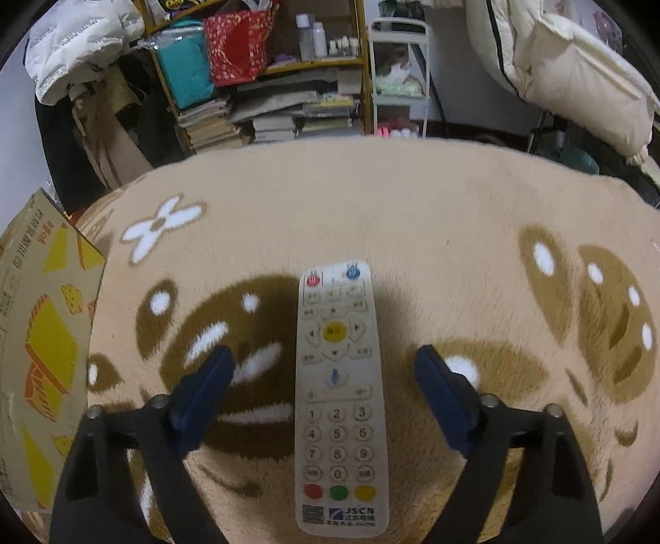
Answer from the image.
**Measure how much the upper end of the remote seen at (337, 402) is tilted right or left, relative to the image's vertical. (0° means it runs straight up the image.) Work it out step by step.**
Ends: upper (333, 261); lower (340, 538)
Result: 1 degree left.

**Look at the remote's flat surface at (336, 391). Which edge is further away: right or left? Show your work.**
Normal (right, down, forward): [-0.23, -0.58, -0.78]
Result: Left.

